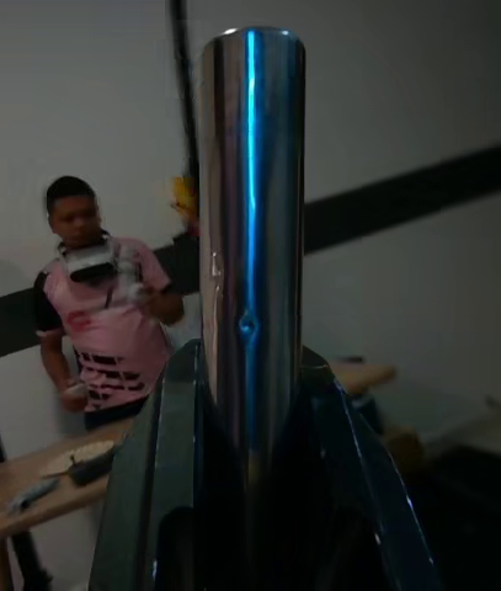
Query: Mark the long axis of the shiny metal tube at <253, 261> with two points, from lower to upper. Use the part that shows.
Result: <251, 480> and <253, 28>
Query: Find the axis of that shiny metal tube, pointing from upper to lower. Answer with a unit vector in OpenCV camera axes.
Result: [0.00, 1.00, 0.03]
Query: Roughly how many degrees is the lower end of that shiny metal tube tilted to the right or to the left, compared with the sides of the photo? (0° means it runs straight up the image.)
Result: 0°
